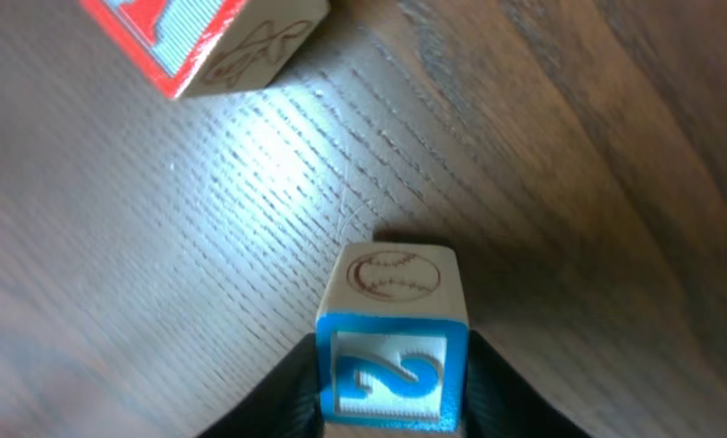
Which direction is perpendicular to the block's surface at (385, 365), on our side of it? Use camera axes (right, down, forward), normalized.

(-0.16, 0.28, -0.95)

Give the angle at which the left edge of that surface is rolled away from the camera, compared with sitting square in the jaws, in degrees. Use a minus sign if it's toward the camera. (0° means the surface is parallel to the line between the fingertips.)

6

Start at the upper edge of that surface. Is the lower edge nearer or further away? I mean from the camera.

Further away

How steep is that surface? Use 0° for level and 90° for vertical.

11°

